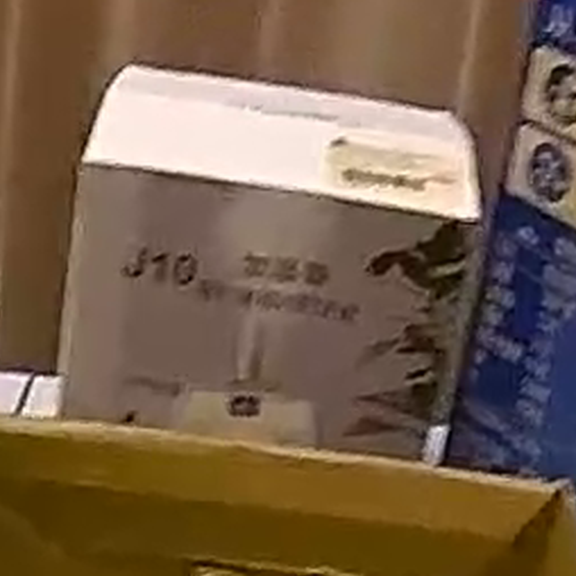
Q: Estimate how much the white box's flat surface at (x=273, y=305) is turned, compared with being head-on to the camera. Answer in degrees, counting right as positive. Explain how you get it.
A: Normal (right, down, forward): x=-0.02, y=0.35, z=-0.94
Result: -2
